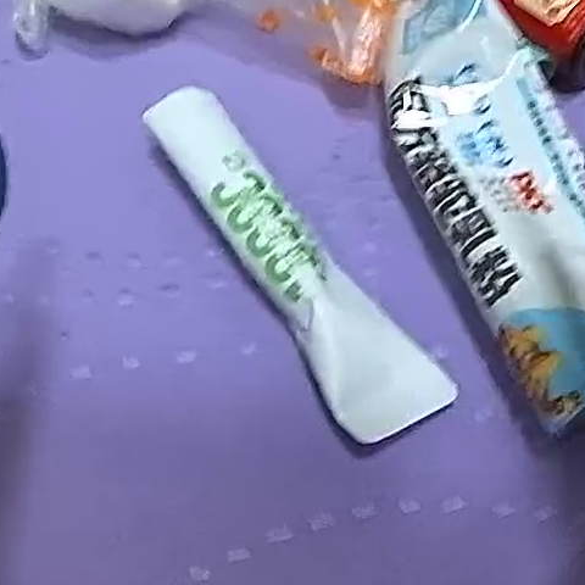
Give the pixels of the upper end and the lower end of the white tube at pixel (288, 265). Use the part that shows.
(169, 93) and (415, 429)
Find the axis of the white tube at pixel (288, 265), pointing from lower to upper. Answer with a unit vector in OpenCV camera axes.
(-0.54, -0.77, 0.34)
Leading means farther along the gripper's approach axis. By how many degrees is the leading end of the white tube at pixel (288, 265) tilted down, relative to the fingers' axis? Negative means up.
-22
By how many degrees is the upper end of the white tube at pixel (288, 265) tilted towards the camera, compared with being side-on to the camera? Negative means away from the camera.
-24
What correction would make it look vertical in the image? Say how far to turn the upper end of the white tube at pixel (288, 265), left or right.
turn it 36 degrees right
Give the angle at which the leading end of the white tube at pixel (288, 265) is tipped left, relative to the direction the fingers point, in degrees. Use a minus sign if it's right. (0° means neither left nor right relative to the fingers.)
34
